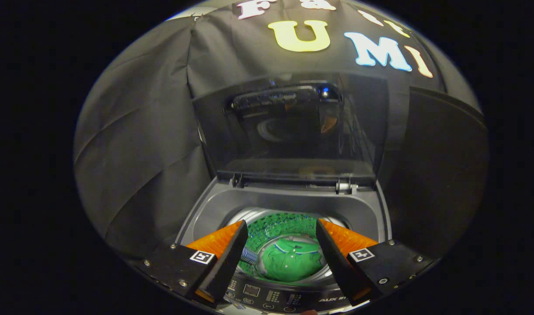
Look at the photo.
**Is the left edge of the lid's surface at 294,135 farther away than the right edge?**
yes

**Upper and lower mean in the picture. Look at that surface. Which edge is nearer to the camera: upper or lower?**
upper

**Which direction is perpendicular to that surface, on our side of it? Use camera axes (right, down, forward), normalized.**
x=-0.31, y=0.50, z=-0.81

